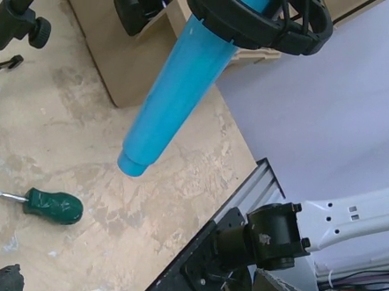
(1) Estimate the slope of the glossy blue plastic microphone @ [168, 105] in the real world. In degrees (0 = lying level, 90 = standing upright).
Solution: 69 degrees
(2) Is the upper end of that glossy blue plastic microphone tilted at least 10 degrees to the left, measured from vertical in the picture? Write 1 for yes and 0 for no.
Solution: 0
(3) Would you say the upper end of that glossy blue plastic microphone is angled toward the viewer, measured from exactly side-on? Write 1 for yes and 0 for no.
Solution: 1
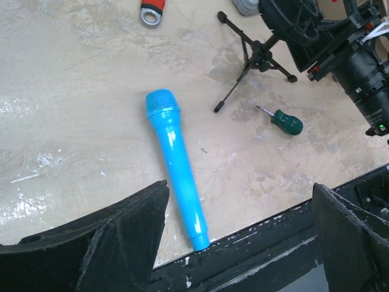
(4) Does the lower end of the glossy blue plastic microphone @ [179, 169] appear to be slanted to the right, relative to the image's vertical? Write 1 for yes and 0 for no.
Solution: 1
